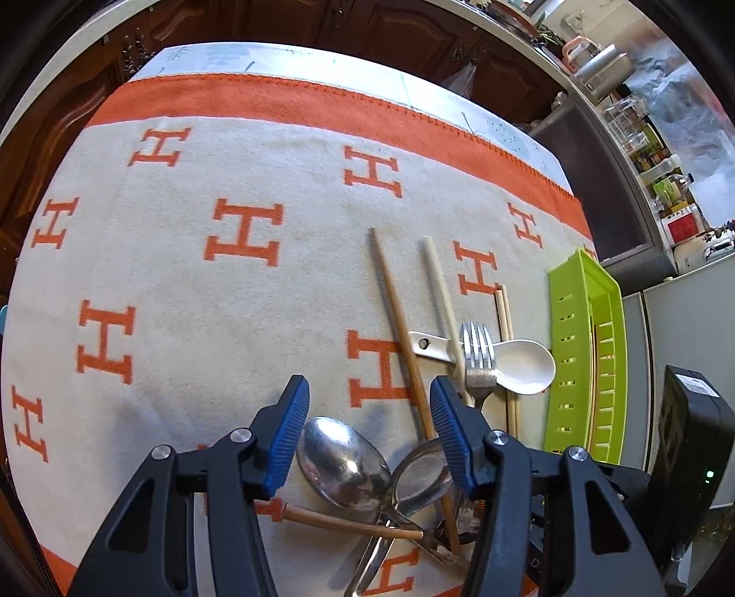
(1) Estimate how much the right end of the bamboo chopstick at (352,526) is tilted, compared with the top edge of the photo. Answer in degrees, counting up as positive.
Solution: -10
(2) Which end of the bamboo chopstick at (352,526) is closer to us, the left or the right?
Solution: left
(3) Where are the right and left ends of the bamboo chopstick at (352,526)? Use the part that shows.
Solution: (423,535) and (283,509)
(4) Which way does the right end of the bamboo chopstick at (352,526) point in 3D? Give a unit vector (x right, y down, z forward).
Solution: x=0.90, y=0.41, z=0.17
